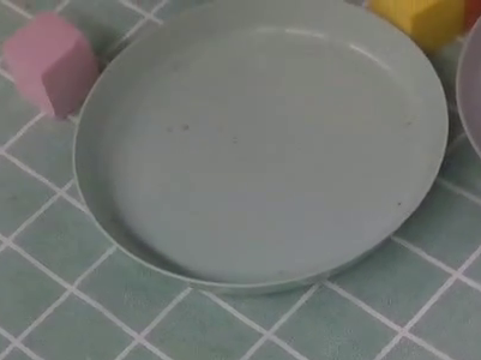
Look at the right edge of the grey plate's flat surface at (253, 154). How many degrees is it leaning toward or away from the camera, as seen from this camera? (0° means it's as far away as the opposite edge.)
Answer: toward the camera by 6°
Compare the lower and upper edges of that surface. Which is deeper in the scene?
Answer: the upper edge
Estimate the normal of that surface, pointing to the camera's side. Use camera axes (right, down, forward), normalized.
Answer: (-0.09, -0.63, -0.77)
